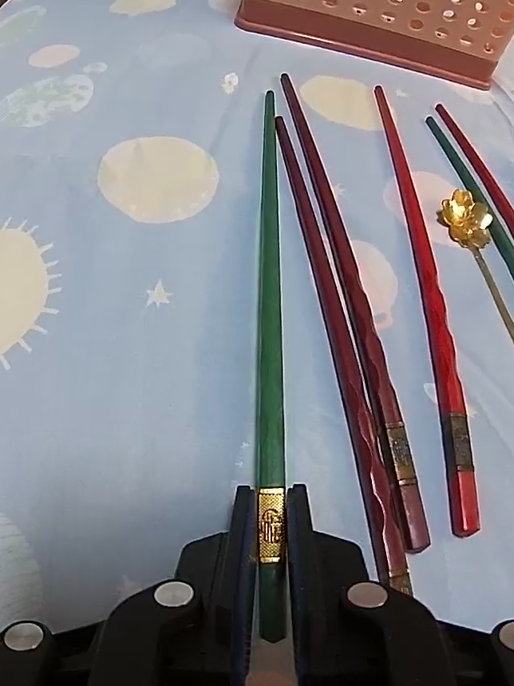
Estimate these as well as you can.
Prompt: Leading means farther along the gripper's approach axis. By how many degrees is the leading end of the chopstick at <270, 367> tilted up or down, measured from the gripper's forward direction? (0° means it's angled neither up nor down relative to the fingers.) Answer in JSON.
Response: {"direction": "up", "degrees": 46}

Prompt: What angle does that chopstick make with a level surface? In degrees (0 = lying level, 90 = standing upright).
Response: 2°.

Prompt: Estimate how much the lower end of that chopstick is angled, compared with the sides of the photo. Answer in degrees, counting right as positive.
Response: 0

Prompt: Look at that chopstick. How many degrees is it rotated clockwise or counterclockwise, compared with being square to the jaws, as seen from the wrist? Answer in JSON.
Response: {"direction": "none", "degrees": 0}

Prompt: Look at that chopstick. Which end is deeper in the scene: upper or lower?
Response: The upper end.

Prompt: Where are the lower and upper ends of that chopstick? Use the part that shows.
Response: <271, 642> and <268, 92>

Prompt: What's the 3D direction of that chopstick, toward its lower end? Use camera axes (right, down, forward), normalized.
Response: [-0.01, 0.85, -0.53]

